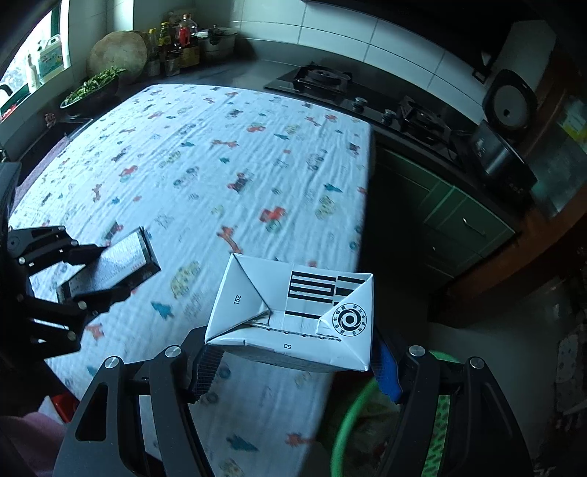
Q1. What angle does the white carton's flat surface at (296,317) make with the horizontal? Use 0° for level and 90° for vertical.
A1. 8 degrees

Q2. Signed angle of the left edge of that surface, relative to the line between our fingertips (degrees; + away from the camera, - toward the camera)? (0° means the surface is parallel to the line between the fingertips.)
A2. -1

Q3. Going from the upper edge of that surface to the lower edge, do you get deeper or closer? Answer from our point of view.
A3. Closer

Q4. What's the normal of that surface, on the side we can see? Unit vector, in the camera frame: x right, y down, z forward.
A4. x=0.03, y=-0.57, z=-0.82

